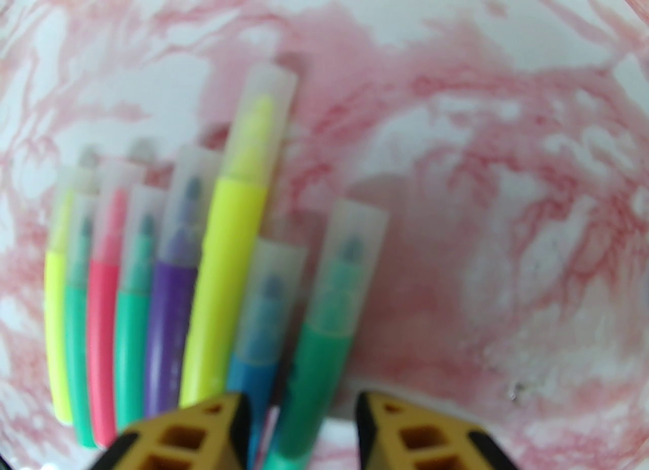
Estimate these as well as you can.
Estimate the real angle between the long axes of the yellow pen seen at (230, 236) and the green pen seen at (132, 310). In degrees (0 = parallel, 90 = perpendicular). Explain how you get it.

Ends: upper (275, 64); lower (201, 410)
Axis, lower to upper (right, down, forward): (0.22, -0.97, 0.00)
Other ends: upper (151, 187); lower (130, 432)
Other axis, lower to upper: (0.22, -0.97, -0.03)
Result: 2°

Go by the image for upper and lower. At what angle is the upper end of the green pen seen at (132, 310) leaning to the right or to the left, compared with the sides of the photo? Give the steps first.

Ends: upper (151, 187); lower (130, 432)
Result: to the right by 5°

